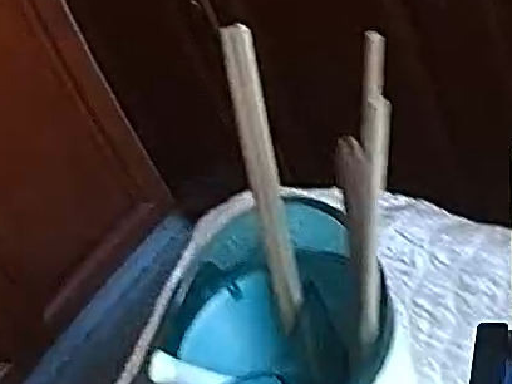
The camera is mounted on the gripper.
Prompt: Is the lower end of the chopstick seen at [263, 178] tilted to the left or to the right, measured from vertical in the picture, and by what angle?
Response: 12° right

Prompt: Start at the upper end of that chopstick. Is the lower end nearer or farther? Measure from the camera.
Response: Farther

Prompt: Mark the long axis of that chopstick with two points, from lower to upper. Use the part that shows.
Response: [298, 332] and [234, 24]

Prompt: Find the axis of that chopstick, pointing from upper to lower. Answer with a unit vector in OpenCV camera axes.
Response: (0.21, 0.95, 0.23)

